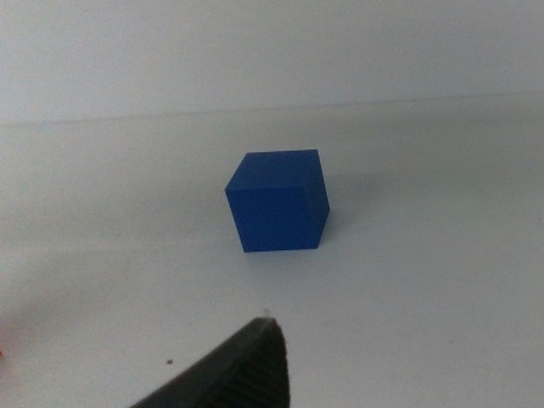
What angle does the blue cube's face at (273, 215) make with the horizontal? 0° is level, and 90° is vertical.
88 degrees
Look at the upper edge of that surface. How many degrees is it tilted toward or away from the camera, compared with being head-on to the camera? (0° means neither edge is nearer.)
36 degrees toward
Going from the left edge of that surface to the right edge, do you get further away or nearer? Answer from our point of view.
nearer
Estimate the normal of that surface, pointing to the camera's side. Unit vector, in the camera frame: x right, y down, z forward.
[-0.19, 0.56, -0.81]
